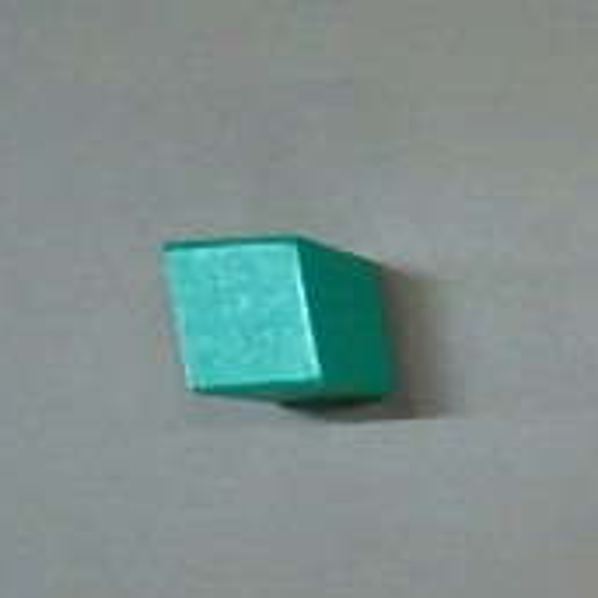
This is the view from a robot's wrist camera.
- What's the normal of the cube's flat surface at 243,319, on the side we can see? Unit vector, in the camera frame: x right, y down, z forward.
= [-0.49, -0.07, -0.87]
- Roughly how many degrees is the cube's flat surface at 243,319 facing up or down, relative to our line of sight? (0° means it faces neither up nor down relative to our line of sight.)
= up by 4°
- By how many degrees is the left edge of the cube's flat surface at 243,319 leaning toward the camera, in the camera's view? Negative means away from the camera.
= -31
